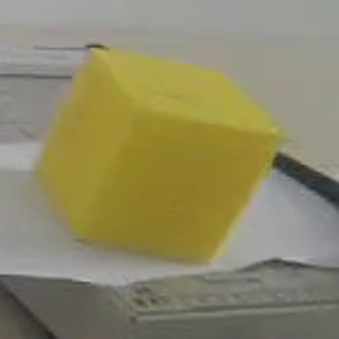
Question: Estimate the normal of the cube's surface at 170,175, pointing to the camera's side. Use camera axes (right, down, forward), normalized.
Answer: x=0.37, y=0.47, z=-0.80

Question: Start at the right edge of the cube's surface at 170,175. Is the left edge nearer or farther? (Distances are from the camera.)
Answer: Nearer.

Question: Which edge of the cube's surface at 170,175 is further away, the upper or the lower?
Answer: Lower.

